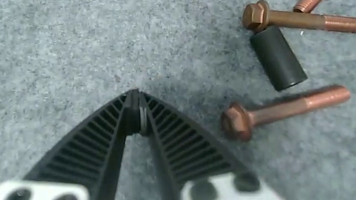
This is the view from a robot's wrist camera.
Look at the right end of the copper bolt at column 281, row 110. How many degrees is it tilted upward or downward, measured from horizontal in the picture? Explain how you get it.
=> Ends: right column 349, row 91; left column 222, row 127
Result: Up by 16 degrees.
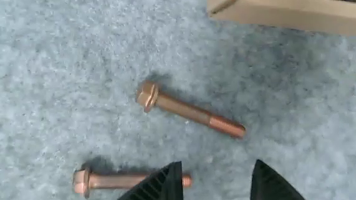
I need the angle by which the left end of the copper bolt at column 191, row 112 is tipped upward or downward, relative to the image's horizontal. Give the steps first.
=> Ends: left column 137, row 91; right column 244, row 133
Result: Up by 21 degrees.
